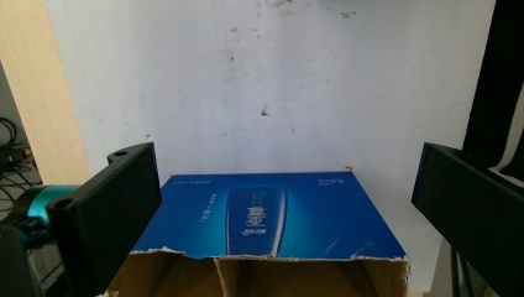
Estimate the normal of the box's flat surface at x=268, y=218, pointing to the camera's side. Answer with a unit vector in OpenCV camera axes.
(-0.03, -0.95, -0.32)

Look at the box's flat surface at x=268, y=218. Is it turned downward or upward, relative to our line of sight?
up

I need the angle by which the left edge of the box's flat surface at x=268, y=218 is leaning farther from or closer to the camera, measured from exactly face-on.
farther by 2 degrees

